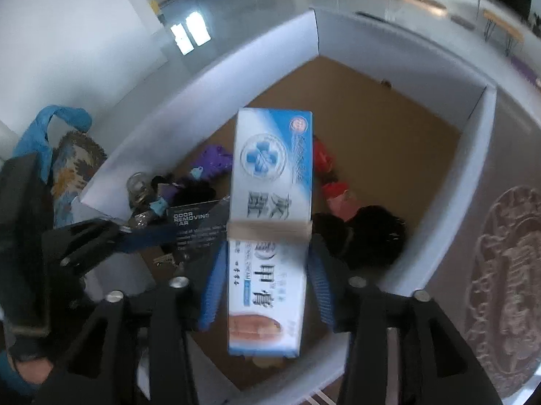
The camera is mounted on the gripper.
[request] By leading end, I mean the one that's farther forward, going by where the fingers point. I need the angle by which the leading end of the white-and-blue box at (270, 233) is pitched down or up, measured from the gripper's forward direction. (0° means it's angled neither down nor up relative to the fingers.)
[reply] 63° up
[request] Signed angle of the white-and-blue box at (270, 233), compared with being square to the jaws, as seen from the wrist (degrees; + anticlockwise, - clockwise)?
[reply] -3
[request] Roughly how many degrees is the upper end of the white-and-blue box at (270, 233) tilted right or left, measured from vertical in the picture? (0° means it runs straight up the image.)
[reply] 2° right
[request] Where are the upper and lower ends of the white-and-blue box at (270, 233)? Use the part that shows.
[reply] (274, 108) and (264, 356)
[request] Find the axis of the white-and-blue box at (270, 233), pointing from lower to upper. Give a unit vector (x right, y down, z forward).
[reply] x=0.04, y=-0.99, z=0.12
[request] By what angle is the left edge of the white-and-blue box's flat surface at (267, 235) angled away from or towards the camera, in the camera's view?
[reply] 1° towards the camera
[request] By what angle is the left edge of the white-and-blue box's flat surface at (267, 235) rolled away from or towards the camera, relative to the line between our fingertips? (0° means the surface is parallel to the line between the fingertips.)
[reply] 0°
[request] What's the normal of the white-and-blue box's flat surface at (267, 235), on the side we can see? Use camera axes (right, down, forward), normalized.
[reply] x=0.02, y=-0.12, z=-0.99
